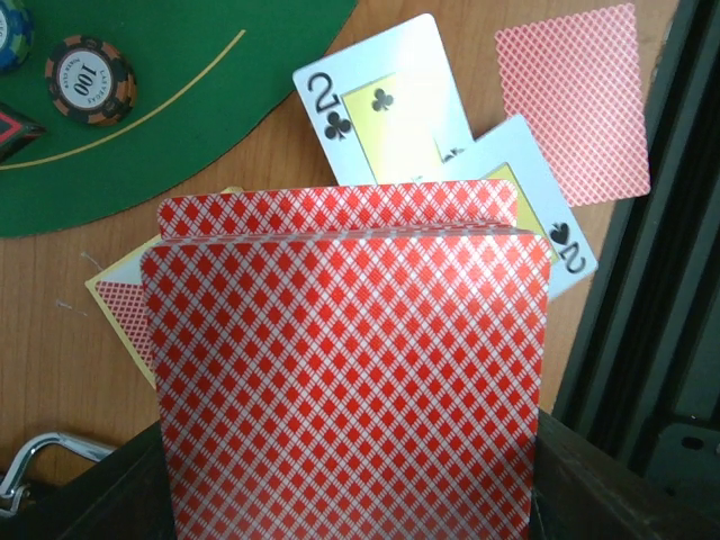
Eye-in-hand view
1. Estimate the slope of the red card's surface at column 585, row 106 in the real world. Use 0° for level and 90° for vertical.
2 degrees.
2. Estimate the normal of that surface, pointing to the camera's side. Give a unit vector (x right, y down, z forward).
x=-0.06, y=0.15, z=-0.99
